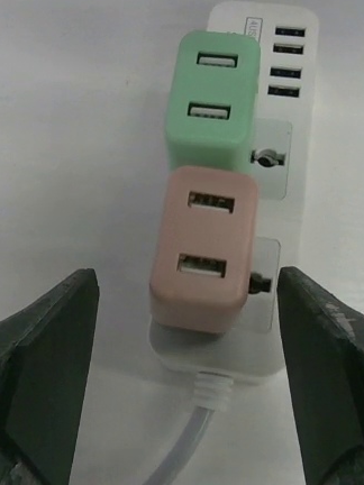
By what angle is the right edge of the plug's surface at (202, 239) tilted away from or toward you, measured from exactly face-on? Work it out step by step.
Normal (right, down, forward): x=-0.03, y=-0.30, z=-0.95
Result: 0 deg
